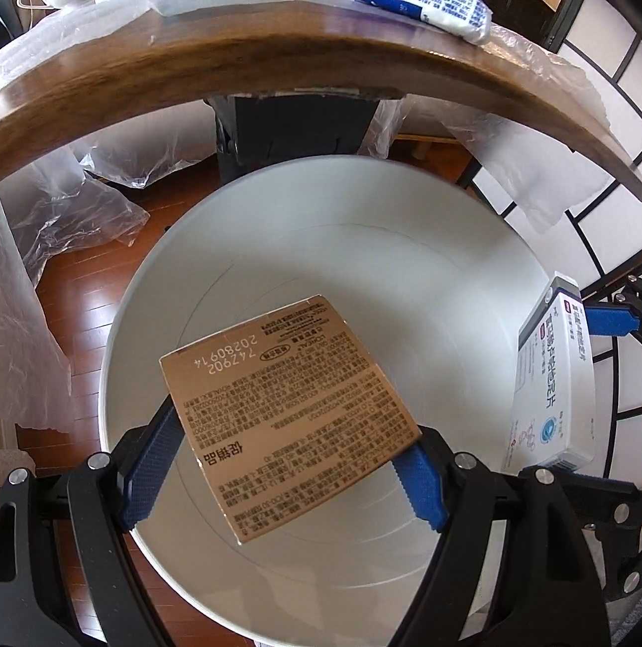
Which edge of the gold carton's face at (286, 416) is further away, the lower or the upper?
The upper edge
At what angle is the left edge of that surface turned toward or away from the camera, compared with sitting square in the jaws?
Toward the camera by 2 degrees
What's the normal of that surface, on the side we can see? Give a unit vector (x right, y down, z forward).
[0.15, -0.56, -0.81]
